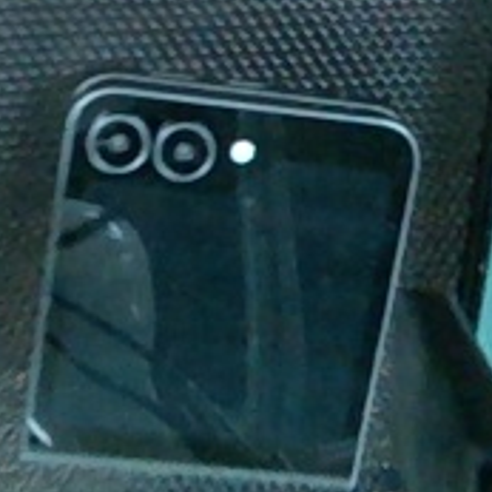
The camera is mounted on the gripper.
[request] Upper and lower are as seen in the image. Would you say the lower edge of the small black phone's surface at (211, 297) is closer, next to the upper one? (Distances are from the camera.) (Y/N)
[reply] N
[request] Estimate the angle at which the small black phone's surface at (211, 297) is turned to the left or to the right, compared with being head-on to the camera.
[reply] to the right by 4 deg
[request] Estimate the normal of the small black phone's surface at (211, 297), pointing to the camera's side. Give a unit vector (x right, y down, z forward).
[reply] [0.09, 0.45, -0.89]
